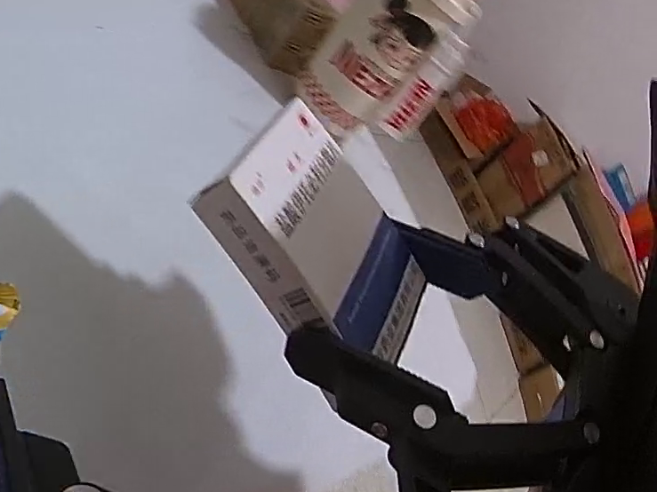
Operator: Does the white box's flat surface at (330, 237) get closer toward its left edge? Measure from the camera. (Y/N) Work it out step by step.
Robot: Normal (right, down, forward): [0.74, -0.34, -0.58]
Result: Y
